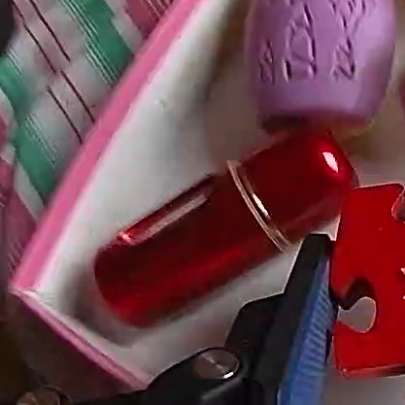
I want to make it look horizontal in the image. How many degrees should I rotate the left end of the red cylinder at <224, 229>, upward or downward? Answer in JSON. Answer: {"turn": "up", "degrees": 31}
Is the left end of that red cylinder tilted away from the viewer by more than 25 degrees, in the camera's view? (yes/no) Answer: no
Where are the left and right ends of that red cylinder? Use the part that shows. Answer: <104, 302> and <345, 155>
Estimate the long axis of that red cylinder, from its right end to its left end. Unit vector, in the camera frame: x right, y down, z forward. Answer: (-0.83, 0.51, 0.24)
